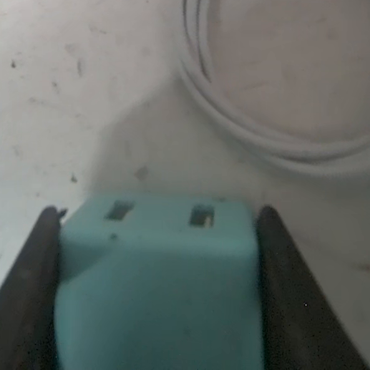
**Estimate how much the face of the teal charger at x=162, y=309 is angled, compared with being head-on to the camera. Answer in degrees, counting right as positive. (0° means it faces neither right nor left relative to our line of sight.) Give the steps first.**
Normal (right, down, forward): x=-0.02, y=0.30, z=-0.95
Result: -5

